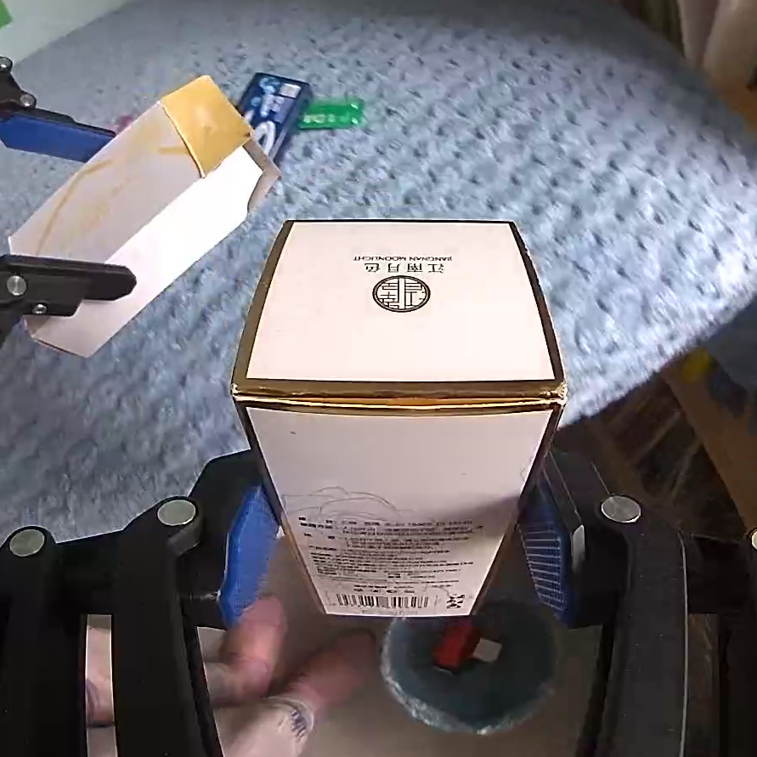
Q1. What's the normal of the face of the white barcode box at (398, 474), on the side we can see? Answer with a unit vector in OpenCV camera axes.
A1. (-0.04, 0.72, -0.70)

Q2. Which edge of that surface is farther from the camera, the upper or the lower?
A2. Lower.

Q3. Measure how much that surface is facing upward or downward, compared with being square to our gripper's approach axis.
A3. 21 deg down.

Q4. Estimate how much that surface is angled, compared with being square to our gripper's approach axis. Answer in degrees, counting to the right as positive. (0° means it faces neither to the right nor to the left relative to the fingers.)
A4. -1

